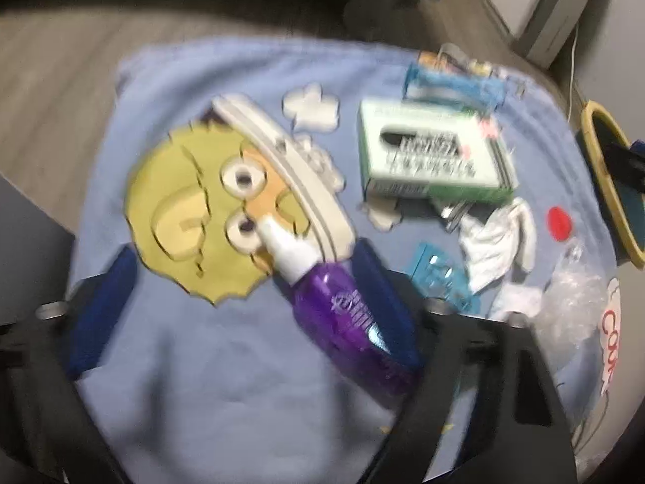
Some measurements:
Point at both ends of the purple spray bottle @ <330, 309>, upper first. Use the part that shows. <265, 215> and <393, 400>
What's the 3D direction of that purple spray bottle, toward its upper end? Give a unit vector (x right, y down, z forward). (-0.58, -0.81, 0.08)
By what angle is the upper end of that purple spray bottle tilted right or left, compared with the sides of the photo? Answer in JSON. {"direction": "left", "degrees": 35}
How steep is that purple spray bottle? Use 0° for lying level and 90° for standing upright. 2°
